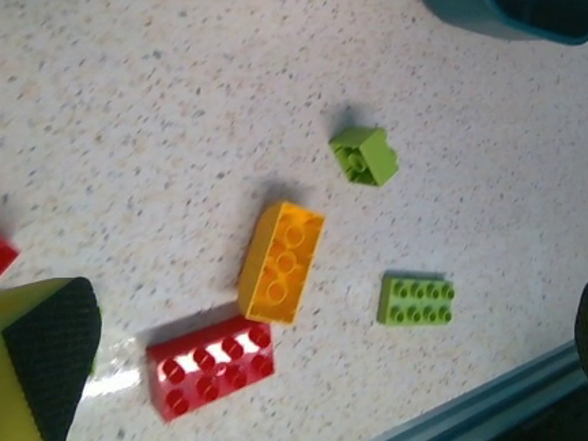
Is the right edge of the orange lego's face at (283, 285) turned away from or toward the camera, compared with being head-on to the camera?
Away.
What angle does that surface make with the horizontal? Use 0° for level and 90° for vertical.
8°.
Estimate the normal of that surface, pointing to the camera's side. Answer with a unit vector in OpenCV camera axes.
[0.46, 0.06, -0.89]
